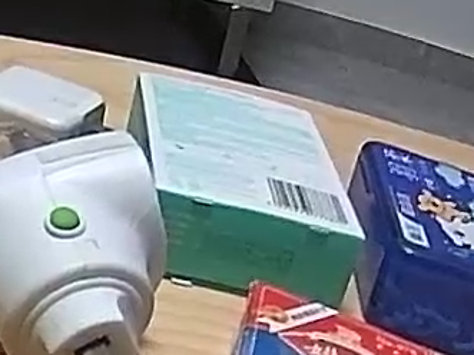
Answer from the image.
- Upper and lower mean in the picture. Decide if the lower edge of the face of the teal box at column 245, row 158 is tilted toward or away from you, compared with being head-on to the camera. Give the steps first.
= Normal (right, down, forward): (0.27, -0.87, -0.41)
Result: Toward
